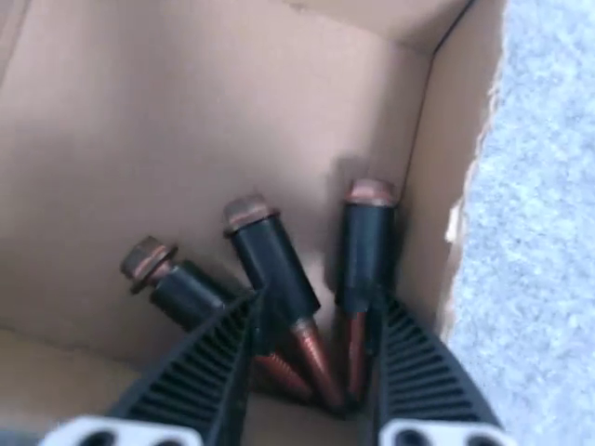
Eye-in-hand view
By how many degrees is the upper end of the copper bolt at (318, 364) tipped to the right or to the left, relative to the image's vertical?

22° left

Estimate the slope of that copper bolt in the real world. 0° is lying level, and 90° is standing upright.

10°

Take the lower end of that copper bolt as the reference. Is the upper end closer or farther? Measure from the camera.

closer

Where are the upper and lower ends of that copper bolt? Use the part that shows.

(300, 319) and (338, 413)

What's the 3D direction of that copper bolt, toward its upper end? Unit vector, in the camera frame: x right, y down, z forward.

x=-0.37, y=-0.92, z=-0.13

